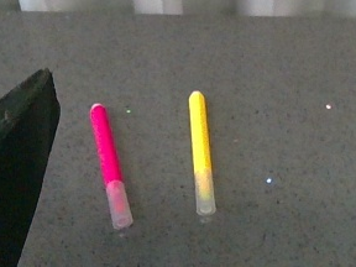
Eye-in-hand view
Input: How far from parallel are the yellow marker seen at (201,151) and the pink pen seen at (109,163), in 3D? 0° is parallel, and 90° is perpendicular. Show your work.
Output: Ends: lower (206,214); upper (195,91)
Axis, upper to lower (right, down, forward): x=0.05, y=0.83, z=-0.56
Other ends: upper (96,103); lower (123,228)
Other axis, lower to upper: x=-0.29, y=-0.73, z=0.62
Result: 15°
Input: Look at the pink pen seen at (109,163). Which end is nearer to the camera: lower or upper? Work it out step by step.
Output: Ends: upper (96,103); lower (123,228)
Axis, lower to upper (right, down, forward): x=-0.29, y=-0.73, z=0.62
Result: lower
